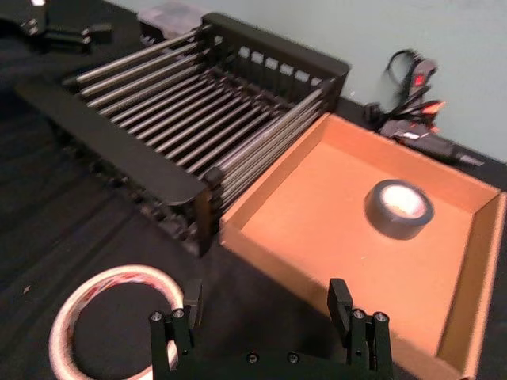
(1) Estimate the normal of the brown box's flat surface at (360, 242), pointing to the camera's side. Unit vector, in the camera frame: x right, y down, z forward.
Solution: x=0.07, y=-0.66, z=-0.75
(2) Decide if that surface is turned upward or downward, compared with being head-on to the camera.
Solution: up
